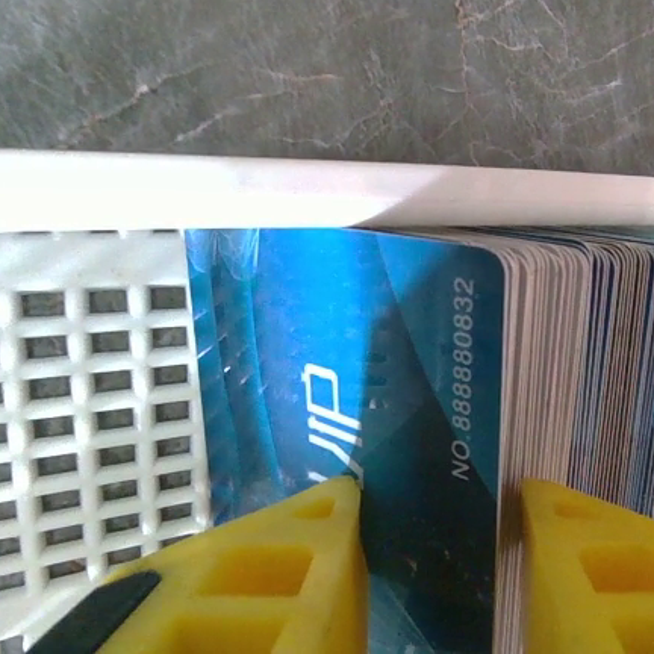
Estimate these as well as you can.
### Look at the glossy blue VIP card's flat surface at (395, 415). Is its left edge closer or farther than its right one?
farther

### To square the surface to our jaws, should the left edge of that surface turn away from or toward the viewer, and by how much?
turn it toward the viewer by 34 degrees

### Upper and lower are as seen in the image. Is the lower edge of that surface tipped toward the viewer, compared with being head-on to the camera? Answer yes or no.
no

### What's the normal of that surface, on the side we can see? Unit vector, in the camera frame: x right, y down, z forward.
(-0.71, 0.22, -0.67)

